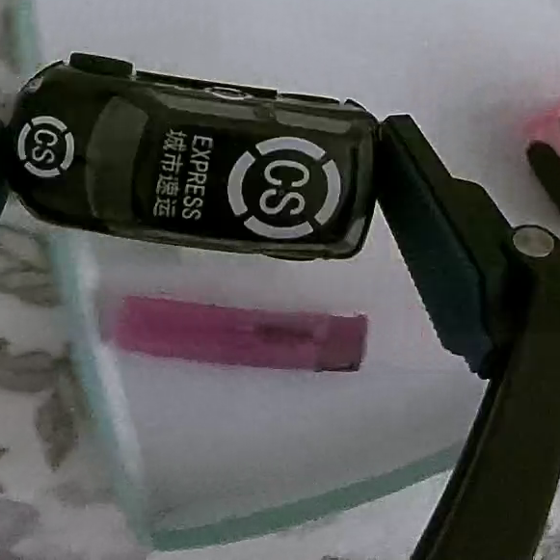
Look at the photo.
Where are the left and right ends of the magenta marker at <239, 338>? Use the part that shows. <114, 320> and <365, 345>
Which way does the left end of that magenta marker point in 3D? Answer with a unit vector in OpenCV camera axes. [-0.99, -0.10, -0.09]
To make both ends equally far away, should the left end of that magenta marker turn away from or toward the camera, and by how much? turn it away from the camera by 2 degrees
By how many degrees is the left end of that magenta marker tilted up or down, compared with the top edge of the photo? up by 6 degrees
